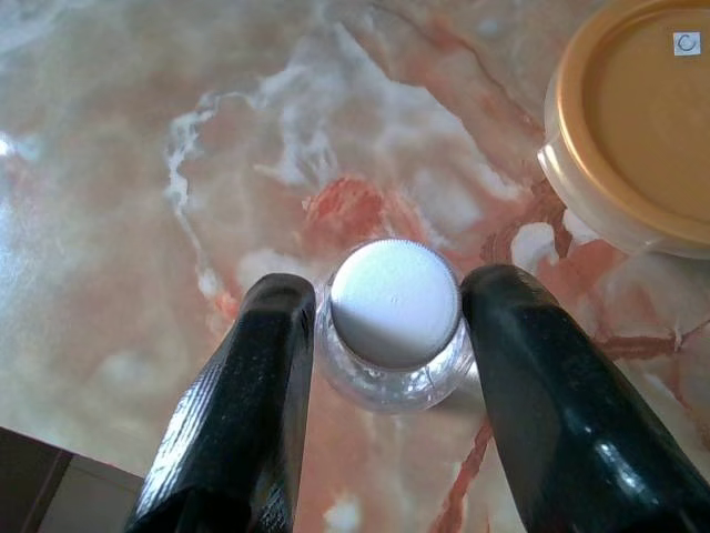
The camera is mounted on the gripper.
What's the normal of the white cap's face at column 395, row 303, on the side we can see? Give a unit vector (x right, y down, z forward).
[-0.07, -0.25, -0.96]
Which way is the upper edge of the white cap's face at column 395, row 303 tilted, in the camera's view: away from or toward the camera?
Away from the camera.
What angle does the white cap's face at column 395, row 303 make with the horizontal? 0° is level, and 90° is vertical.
1°.
